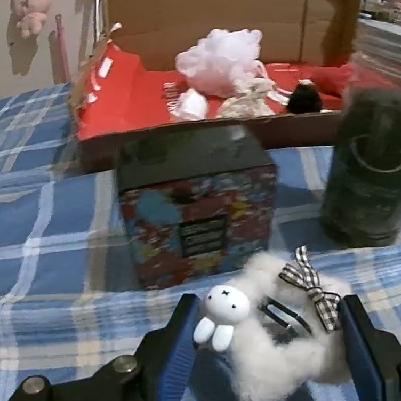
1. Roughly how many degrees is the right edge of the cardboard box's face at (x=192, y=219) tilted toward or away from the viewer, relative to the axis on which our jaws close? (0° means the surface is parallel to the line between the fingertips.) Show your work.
Normal (right, down, forward): x=0.23, y=0.58, z=-0.78
Line between the fingertips: x=0.98, y=0.00, z=-0.20
Result: 22 degrees away
